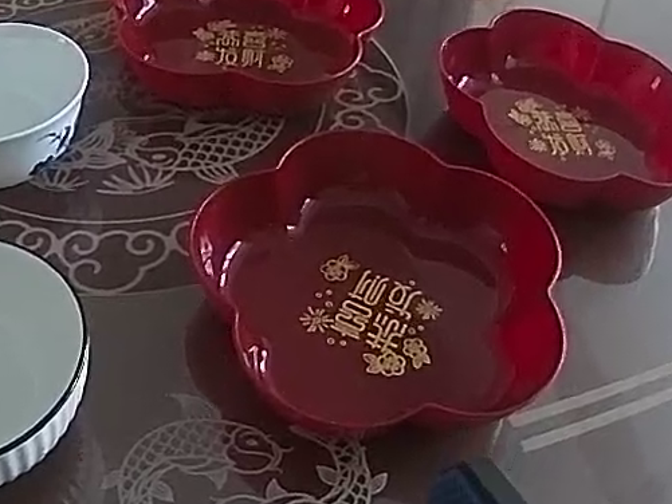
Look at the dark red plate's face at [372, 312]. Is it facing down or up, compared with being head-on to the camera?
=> up
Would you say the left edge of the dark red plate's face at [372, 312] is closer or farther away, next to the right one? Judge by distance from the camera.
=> closer
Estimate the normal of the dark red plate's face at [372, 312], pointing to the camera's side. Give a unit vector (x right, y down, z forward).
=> [0.13, -0.67, -0.73]
